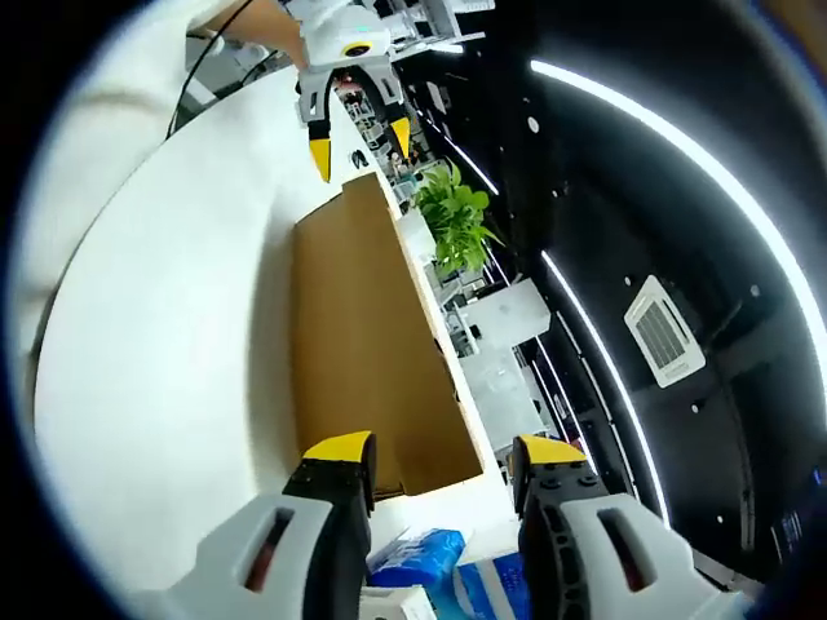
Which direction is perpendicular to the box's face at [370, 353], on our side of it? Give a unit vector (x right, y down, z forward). x=-0.38, y=-0.42, z=-0.82
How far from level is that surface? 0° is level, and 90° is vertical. 89°
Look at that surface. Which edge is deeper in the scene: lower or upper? upper
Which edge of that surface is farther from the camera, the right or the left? left
